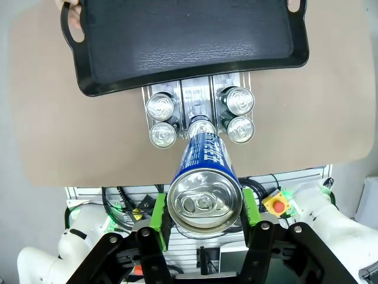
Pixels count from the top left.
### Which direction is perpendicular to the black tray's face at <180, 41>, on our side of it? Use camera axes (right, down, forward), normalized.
(0.00, 0.30, -0.95)

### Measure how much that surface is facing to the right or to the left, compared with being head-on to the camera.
2 degrees left

